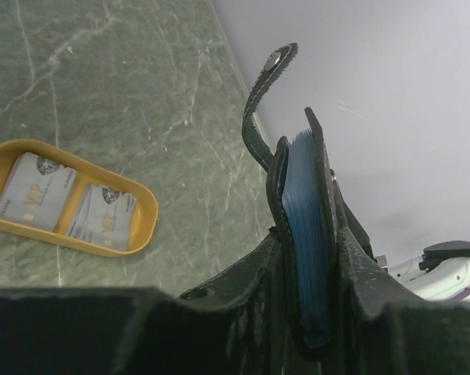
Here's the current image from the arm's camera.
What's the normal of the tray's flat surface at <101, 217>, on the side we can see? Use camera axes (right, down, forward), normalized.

x=0.68, y=-0.26, z=-0.68

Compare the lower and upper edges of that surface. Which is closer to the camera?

the lower edge

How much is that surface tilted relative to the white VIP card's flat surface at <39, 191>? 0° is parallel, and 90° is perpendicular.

1°

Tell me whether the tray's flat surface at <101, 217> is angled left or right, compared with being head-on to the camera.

right

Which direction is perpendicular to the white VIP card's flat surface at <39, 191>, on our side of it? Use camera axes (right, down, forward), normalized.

x=0.67, y=-0.25, z=-0.70

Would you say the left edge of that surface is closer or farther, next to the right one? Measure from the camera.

closer

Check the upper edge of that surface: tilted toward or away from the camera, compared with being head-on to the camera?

away from the camera

